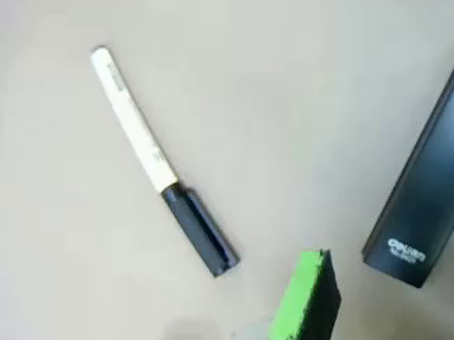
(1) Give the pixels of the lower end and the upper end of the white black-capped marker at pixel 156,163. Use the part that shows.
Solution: 229,268 and 92,51
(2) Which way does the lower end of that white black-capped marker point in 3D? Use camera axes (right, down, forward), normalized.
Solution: x=0.57, y=0.78, z=-0.26
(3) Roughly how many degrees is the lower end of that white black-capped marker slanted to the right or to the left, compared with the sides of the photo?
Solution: 32° right
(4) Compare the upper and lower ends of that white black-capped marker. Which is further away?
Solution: Upper
